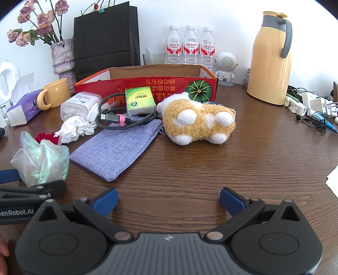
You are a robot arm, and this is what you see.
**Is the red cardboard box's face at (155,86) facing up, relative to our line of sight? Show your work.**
Normal (right, down, forward): [-0.05, 0.57, -0.82]
Result: No.

